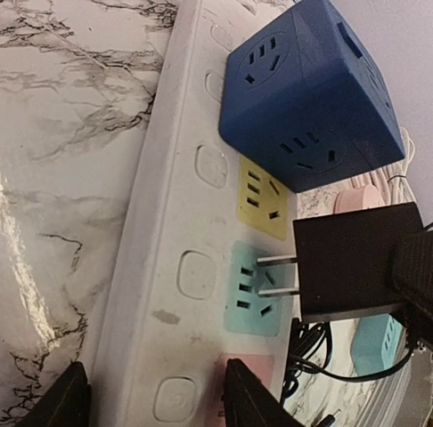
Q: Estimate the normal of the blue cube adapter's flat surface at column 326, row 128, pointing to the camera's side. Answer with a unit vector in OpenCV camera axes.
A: [-0.20, 0.86, -0.47]
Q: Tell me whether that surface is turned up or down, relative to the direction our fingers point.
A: down
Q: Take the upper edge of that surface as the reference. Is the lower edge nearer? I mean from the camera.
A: no
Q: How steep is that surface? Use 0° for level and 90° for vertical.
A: 90°
